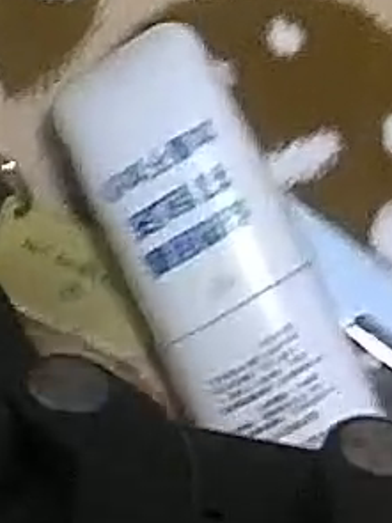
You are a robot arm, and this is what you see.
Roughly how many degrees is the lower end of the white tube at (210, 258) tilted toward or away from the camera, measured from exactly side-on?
1° away
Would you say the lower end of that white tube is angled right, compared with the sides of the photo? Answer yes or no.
yes
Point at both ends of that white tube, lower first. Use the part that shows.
(307, 458) and (100, 61)
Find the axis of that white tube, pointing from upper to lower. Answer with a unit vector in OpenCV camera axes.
(0.50, 0.87, 0.01)
